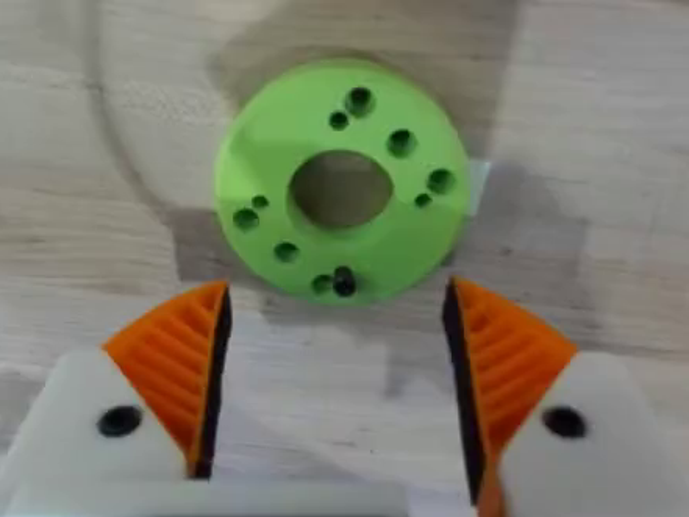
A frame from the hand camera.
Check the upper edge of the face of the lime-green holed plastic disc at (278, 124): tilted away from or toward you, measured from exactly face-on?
Toward

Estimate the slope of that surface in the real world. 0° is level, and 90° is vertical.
1 degree

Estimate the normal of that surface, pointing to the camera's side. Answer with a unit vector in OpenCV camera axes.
[-0.02, 0.48, -0.88]

